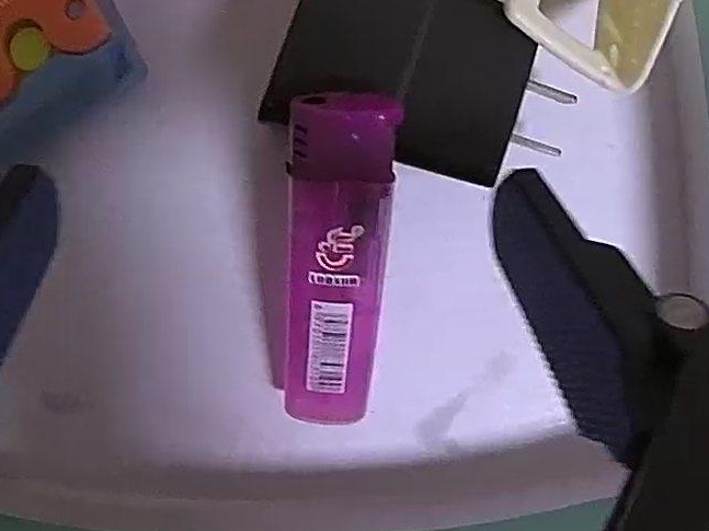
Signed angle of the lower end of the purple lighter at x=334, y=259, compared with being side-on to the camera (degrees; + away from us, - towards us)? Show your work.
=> Ends: lower x=323, y=422; upper x=343, y=93
Axis, upper to lower (right, down, forward): (-0.05, 0.83, 0.55)
Result: 35
